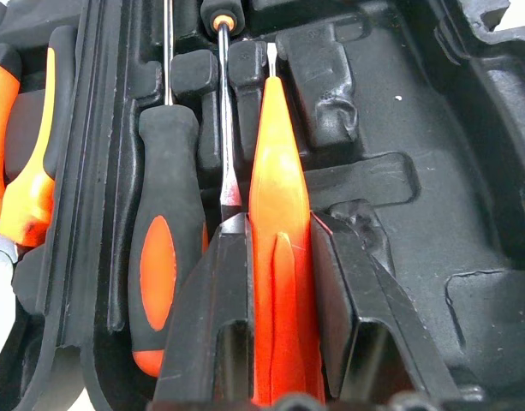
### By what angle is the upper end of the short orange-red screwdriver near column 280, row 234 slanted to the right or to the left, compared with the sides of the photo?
Left by 3 degrees.

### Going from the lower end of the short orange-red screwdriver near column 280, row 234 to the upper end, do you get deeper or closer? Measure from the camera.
Deeper.

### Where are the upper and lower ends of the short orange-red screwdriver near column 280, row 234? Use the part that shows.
column 271, row 75 and column 290, row 404

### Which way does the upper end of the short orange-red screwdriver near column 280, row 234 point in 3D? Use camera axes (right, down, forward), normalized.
(-0.04, -0.93, 0.37)

